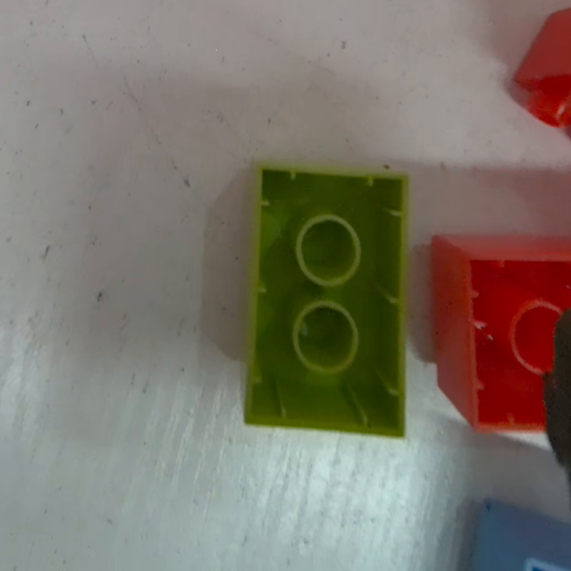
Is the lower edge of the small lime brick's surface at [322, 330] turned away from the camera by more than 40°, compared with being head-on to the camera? No.
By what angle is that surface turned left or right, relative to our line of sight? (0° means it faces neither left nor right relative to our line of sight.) Right by 10°.
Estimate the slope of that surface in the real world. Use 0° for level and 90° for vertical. 6°.
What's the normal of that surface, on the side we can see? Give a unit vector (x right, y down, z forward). (0.11, 0.34, -0.93)
